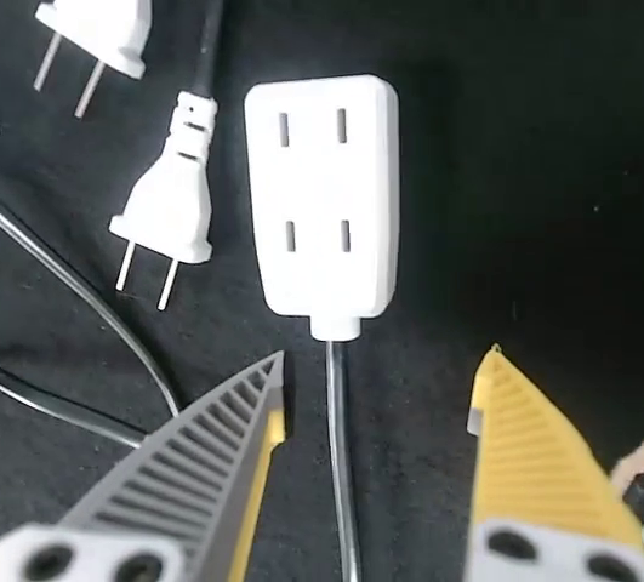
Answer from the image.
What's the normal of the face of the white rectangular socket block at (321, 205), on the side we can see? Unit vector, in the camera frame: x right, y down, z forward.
(-0.27, 0.26, -0.93)
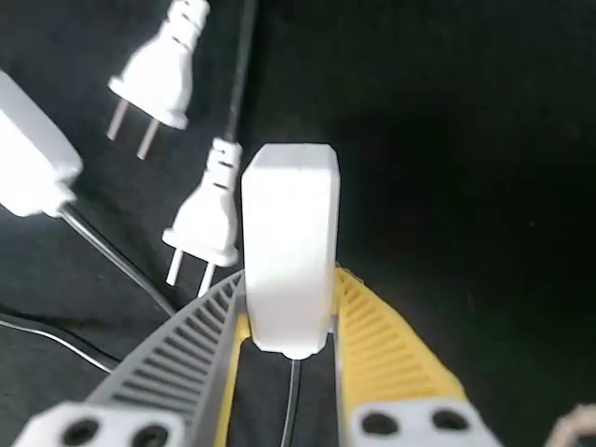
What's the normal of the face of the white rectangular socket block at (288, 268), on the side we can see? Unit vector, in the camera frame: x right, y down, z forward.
(-0.09, 0.44, -0.89)
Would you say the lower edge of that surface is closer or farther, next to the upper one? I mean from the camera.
Farther
